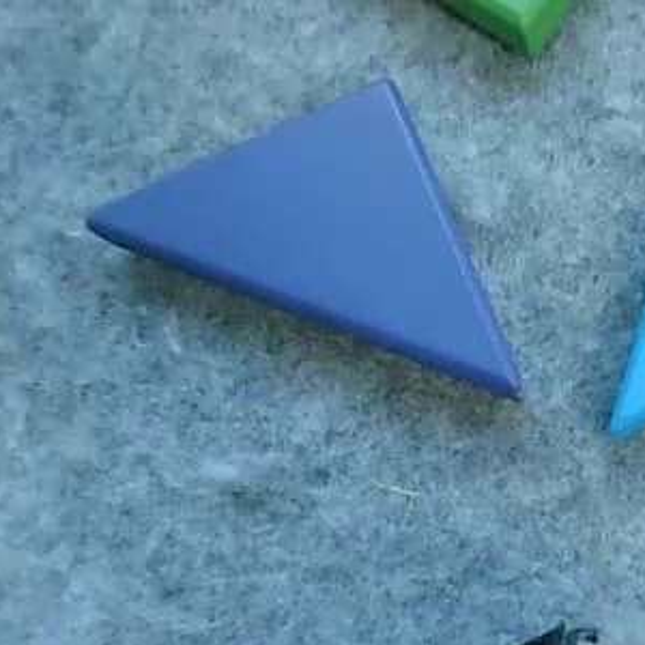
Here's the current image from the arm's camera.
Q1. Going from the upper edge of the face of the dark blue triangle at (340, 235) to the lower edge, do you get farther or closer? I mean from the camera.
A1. Closer.

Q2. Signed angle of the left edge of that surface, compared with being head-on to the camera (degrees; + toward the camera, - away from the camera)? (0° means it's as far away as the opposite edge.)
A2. -19

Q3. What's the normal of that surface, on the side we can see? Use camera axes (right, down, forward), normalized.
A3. x=-0.32, y=-0.28, z=-0.90

